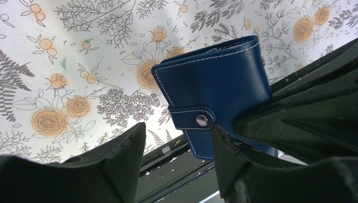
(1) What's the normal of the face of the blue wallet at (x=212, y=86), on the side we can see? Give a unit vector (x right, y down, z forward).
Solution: [-0.32, 0.59, -0.74]
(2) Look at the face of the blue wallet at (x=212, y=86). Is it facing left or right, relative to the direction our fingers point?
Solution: left
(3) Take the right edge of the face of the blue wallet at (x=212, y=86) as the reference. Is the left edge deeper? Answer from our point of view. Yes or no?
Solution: yes
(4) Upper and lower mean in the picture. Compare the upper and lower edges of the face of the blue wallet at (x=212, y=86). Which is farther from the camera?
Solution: lower
